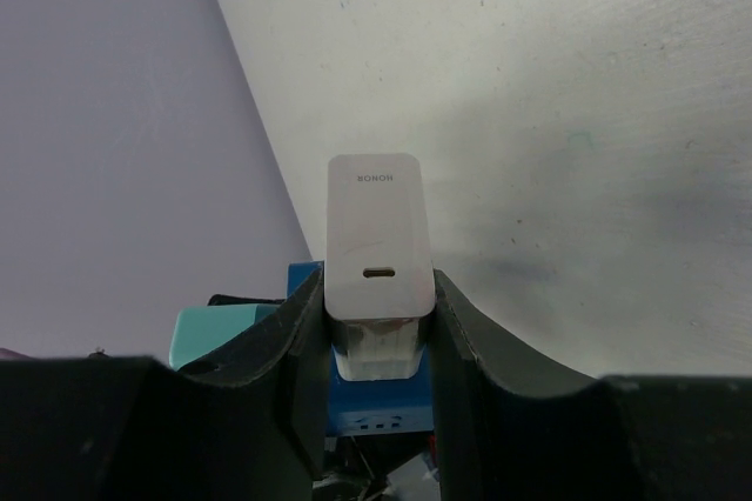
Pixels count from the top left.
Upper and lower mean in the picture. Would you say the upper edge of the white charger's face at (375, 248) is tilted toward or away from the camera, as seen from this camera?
Away from the camera
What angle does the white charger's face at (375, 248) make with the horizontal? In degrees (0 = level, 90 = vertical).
84 deg
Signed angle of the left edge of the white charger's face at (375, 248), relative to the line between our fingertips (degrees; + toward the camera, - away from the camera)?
3
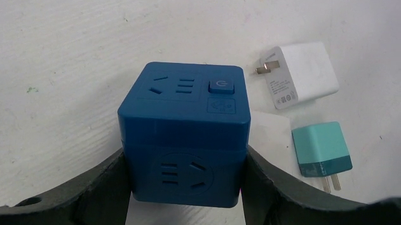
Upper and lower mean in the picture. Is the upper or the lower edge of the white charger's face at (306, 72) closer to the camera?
The lower edge
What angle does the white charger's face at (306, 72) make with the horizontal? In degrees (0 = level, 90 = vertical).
1 deg
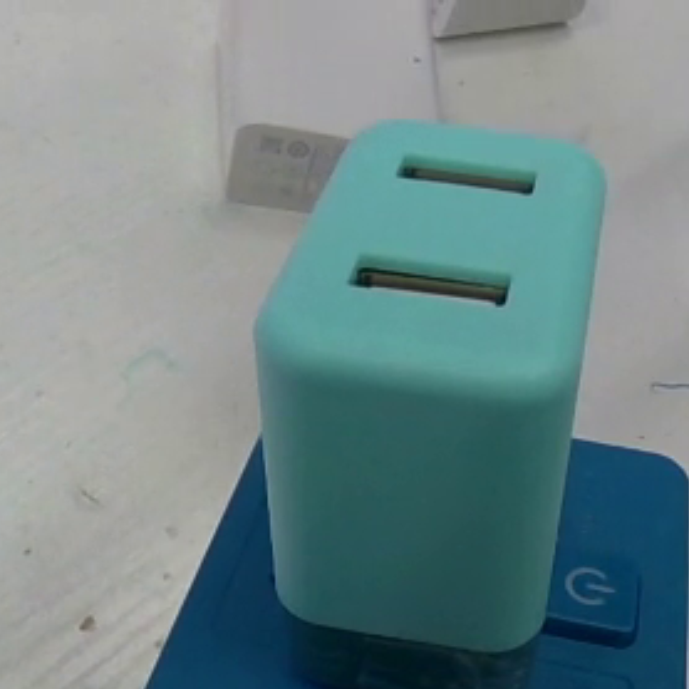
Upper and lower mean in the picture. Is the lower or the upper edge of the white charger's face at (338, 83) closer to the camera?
The lower edge
